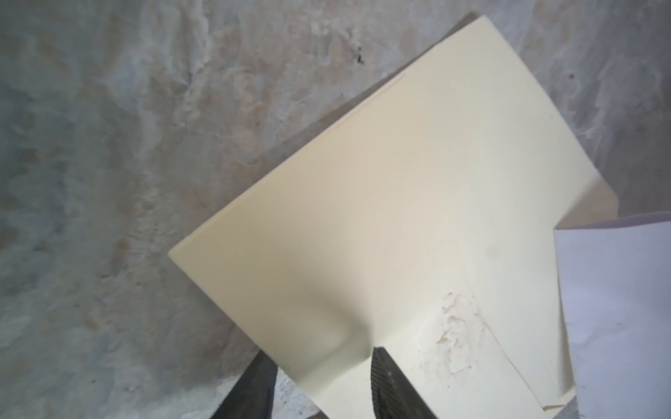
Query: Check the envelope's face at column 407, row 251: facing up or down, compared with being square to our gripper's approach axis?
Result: Up
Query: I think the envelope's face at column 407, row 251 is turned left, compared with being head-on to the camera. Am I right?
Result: No
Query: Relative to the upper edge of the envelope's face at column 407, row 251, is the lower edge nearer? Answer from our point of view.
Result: No
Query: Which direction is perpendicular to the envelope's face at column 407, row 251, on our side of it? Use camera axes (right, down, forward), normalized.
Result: [0.25, 0.15, -0.96]
